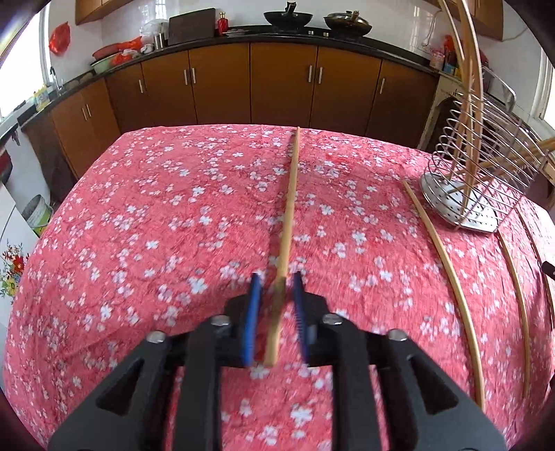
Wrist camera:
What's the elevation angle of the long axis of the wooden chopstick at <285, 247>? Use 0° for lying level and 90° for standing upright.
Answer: 0°
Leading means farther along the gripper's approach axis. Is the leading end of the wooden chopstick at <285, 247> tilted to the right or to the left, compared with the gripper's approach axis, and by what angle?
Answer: right by 9°
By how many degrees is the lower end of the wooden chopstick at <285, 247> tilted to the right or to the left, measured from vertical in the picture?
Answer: left by 7°
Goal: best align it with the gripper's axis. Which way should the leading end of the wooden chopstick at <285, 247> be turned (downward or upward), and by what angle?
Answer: turn it down by 36°
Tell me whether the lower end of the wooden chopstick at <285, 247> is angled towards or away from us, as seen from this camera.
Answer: towards
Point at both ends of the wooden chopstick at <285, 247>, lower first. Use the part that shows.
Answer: <269, 366> and <298, 127>
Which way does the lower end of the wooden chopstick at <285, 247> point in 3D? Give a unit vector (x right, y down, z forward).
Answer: (-0.12, 0.78, -0.62)
